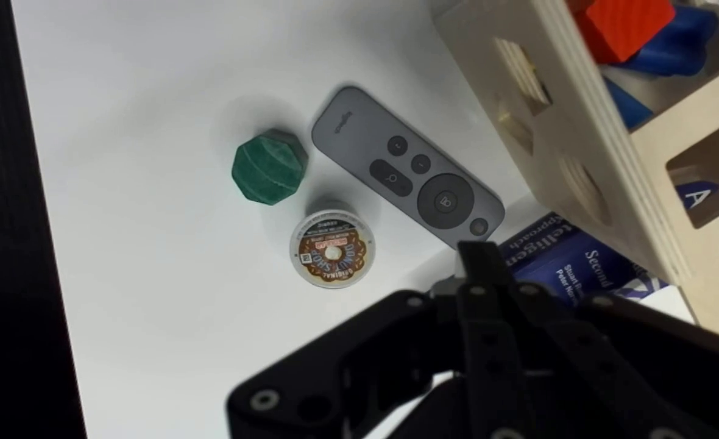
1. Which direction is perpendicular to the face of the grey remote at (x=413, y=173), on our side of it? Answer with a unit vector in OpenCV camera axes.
x=0.02, y=0.29, z=-0.96
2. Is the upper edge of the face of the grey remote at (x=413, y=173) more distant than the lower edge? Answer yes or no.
No
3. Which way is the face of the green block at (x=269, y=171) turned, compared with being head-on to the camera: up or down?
Down
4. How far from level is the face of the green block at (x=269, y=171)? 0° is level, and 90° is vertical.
4 deg
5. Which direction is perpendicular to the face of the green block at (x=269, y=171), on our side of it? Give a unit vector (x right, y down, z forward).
x=0.08, y=0.25, z=-0.97
